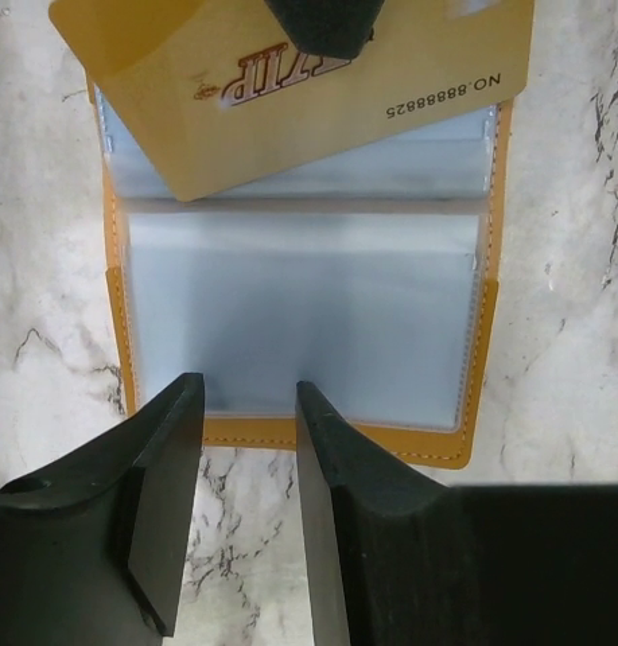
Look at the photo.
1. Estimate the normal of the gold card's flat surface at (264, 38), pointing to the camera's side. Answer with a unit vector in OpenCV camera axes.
(0.17, 0.79, -0.58)
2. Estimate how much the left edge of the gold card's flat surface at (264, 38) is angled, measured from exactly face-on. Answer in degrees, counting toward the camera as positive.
8
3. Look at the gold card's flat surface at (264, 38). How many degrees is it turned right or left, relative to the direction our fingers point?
right by 7 degrees
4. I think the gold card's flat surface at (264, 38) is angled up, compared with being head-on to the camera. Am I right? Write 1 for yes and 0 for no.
0
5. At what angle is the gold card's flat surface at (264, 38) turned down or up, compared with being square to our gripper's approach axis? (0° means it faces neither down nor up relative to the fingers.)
down by 4 degrees
